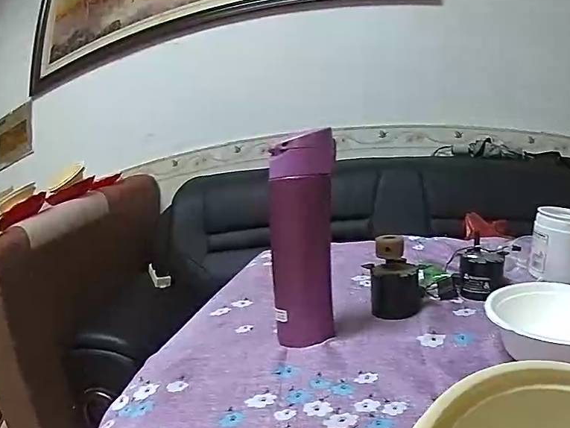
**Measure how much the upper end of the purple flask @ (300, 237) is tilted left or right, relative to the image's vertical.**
1° left

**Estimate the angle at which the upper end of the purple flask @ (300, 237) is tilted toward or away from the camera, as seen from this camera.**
6° toward the camera

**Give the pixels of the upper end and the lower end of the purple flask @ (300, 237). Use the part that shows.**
(301, 130) and (306, 346)

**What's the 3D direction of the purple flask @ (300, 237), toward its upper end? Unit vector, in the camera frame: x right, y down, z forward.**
x=-0.06, y=-1.00, z=-0.04

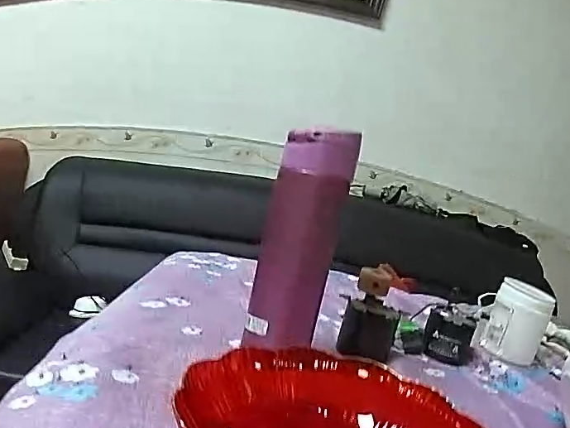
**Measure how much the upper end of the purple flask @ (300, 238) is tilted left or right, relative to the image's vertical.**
15° right

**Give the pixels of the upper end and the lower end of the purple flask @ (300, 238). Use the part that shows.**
(331, 126) and (272, 352)

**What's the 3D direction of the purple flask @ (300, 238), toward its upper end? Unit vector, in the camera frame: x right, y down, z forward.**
x=0.23, y=-0.97, z=0.01

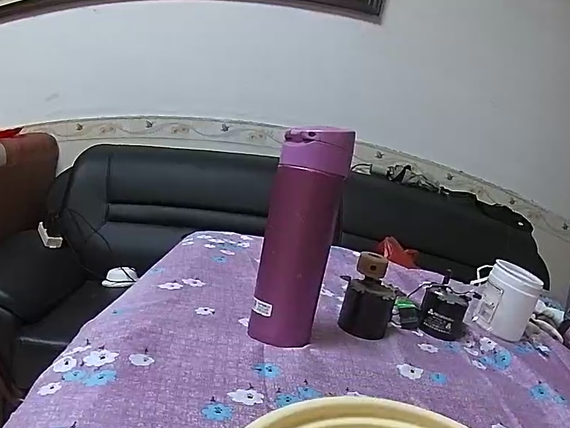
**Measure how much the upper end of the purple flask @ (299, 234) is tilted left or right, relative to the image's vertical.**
12° right

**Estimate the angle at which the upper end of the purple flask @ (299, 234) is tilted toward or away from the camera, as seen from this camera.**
7° toward the camera

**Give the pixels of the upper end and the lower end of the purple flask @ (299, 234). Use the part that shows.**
(323, 125) and (276, 346)

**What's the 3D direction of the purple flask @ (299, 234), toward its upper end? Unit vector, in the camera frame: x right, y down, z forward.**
x=0.19, y=-0.98, z=-0.07

